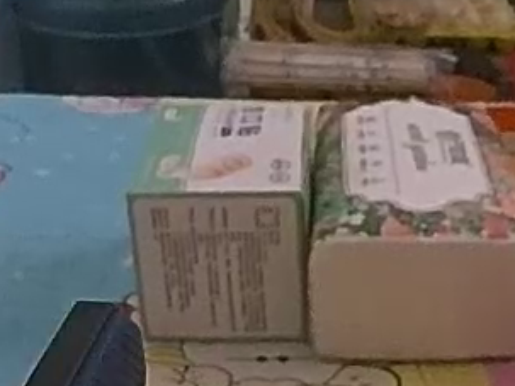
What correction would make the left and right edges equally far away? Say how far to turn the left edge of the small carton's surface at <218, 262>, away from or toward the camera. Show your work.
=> Normal (right, down, forward): [-0.06, 0.43, -0.90]
Result: Turn it toward the camera by 6°
